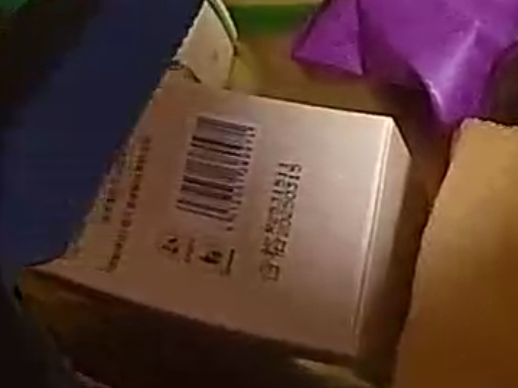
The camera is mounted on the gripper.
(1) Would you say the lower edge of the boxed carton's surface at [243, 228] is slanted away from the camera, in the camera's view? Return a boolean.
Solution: False
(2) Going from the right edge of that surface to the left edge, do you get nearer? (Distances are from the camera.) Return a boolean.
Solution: False
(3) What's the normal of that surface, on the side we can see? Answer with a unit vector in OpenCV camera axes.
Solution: x=-0.27, y=-0.28, z=-0.92
